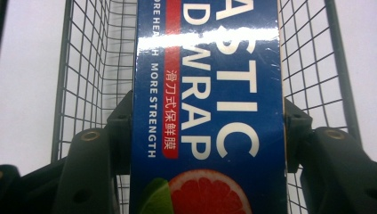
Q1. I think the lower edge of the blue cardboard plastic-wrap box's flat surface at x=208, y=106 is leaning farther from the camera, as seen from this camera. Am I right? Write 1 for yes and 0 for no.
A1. 0

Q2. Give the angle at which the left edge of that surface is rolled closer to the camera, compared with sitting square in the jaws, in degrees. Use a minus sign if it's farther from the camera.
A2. 3

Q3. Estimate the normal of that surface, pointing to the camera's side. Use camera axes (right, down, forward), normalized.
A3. (0.05, -0.14, -0.99)

